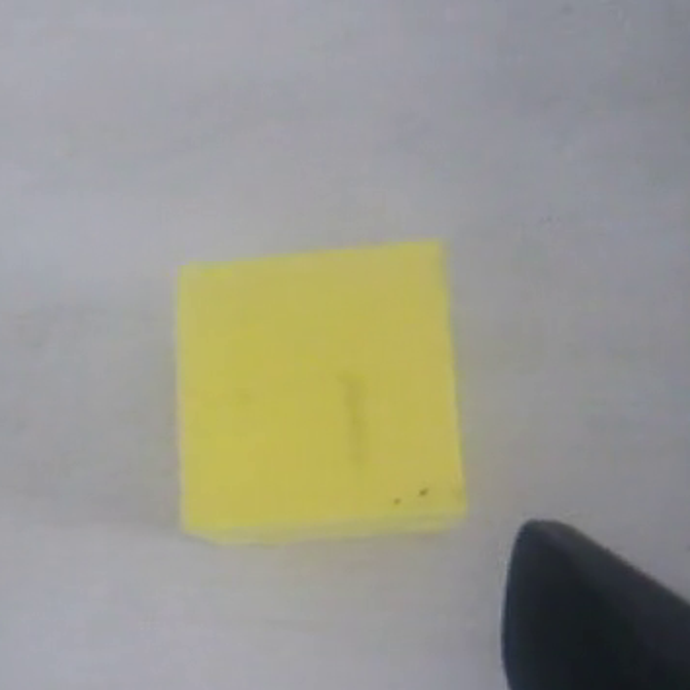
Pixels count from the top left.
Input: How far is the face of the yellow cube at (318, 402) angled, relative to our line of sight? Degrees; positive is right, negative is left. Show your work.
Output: Normal (right, down, forward): (-0.01, -0.35, -0.94)
Result: -2
